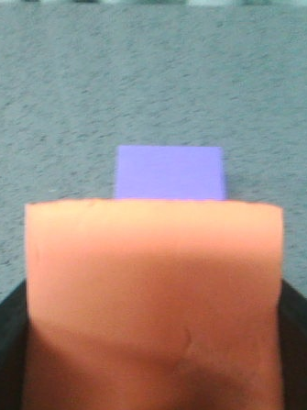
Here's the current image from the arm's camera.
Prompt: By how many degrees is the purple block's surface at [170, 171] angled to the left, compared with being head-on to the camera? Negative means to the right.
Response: 0

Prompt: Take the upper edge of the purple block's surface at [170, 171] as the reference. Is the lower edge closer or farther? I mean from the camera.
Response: closer

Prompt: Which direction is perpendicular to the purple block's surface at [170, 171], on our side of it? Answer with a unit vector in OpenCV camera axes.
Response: [-0.03, -0.52, -0.86]

